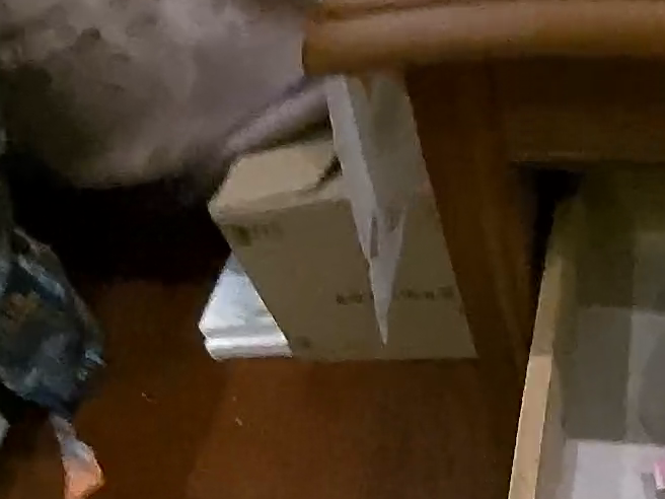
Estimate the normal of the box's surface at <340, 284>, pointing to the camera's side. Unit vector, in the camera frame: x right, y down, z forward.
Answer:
[-0.26, 0.71, -0.66]
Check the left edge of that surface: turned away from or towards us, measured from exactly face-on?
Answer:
away
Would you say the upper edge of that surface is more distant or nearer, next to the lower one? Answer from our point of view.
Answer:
nearer
